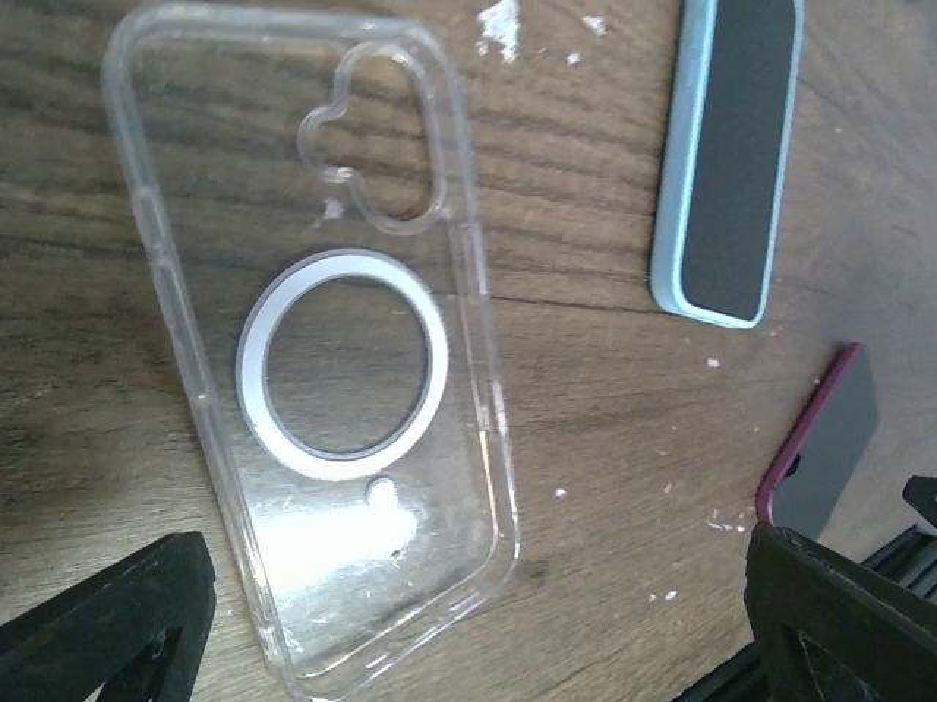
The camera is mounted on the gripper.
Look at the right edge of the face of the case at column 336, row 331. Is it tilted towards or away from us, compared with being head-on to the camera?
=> Away.
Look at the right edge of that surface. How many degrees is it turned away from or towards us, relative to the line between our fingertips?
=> 40 degrees away.
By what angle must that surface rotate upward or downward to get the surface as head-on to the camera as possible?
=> Turn it 3 degrees up.
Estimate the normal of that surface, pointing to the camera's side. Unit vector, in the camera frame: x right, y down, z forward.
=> (0.63, 0.08, -0.77)
